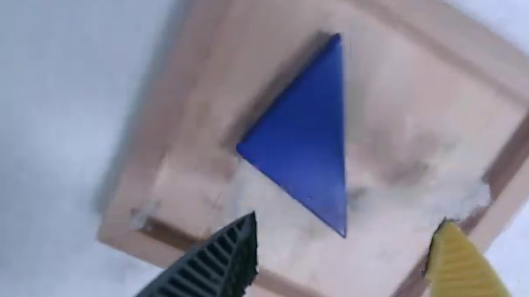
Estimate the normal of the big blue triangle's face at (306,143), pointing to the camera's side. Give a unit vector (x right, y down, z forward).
x=-0.03, y=0.31, z=-0.95

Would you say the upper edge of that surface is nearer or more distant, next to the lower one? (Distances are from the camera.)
Nearer.

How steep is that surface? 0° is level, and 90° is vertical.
1°.

